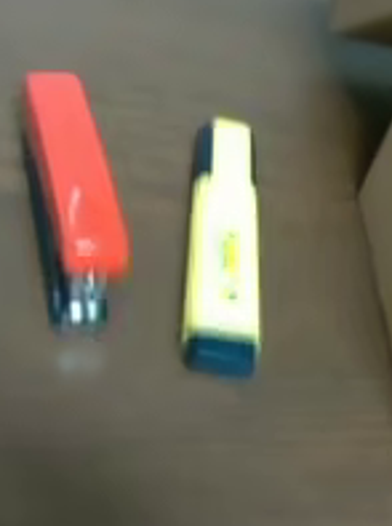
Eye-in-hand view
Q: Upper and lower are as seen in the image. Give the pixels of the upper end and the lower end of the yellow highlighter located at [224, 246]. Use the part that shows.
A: [223, 118] and [225, 375]
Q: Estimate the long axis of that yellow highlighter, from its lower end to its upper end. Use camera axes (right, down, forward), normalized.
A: (0.01, -0.75, 0.66)
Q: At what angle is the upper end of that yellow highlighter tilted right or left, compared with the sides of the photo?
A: 1 degree left
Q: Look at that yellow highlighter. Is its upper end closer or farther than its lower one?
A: farther
